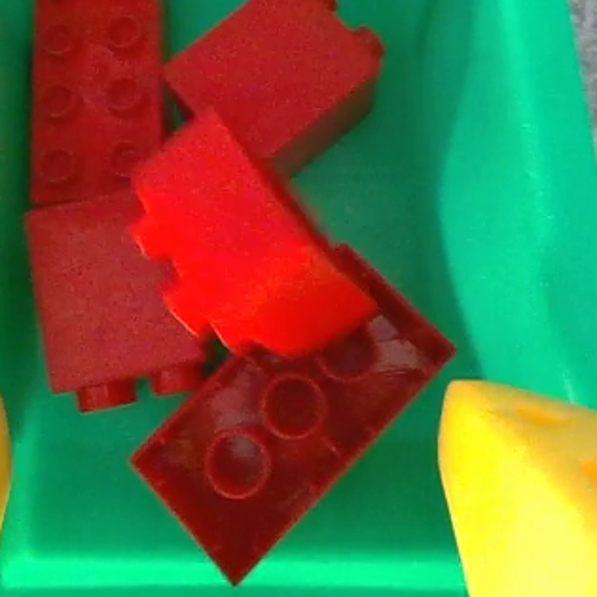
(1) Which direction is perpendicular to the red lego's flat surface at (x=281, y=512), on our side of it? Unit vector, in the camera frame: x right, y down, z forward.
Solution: [-0.06, -0.04, -1.00]
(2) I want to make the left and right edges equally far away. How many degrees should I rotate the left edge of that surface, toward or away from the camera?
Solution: Turn it toward the camera by 5 deg.
